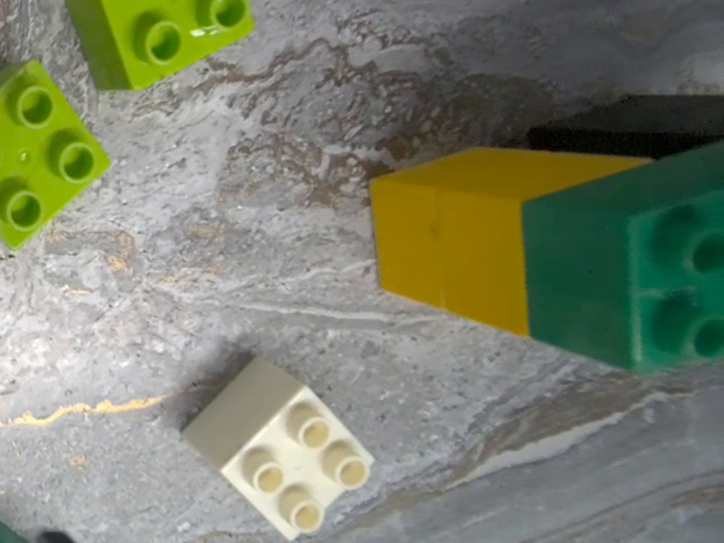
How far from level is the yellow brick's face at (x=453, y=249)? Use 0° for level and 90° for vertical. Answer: 89°
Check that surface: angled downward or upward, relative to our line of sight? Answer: down
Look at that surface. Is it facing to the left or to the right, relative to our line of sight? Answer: left
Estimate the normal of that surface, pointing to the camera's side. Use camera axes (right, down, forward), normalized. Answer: [-0.76, 0.27, -0.59]
